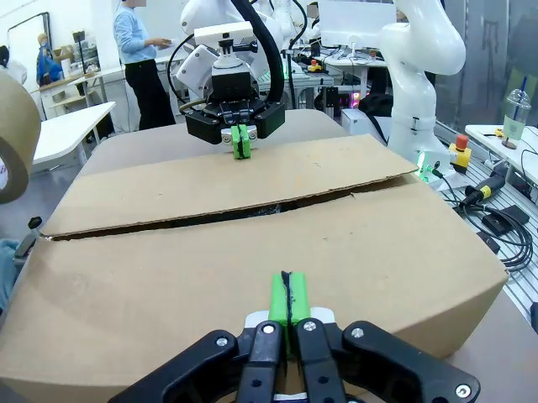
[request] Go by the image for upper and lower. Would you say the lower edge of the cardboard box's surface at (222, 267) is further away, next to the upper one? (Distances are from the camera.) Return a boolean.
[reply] False
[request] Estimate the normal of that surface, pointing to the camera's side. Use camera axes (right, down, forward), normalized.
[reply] (-0.05, -0.82, -0.57)
